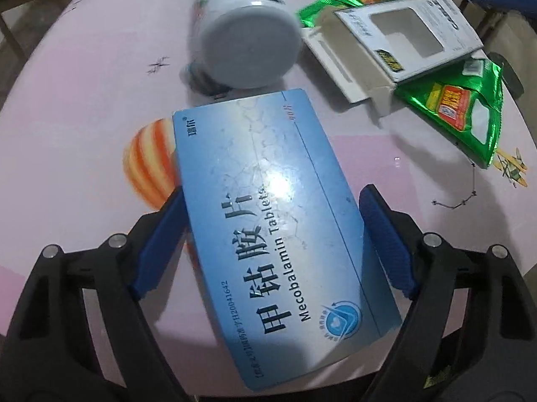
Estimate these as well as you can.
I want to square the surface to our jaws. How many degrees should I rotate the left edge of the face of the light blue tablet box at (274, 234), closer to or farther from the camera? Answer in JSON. {"turn": "farther", "degrees": 5}
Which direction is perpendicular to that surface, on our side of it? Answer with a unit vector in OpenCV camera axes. x=0.08, y=-0.27, z=-0.96
